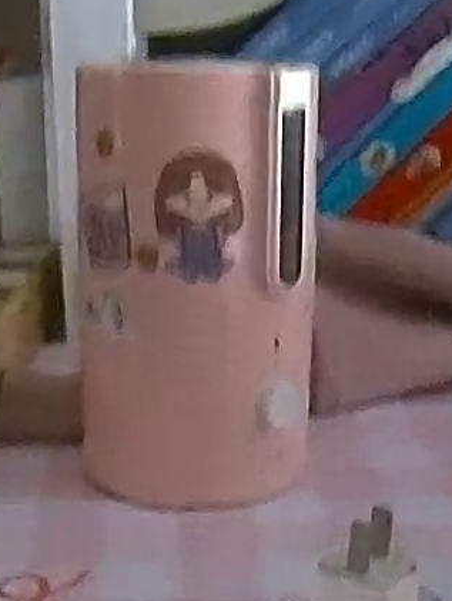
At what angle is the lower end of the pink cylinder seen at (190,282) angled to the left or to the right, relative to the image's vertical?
to the right by 3 degrees

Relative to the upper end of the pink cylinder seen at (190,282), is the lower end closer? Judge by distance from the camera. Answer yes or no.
no

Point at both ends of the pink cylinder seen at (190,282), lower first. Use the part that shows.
(204,507) and (176,61)

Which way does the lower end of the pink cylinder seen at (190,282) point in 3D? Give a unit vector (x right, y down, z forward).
[0.04, 0.97, 0.26]

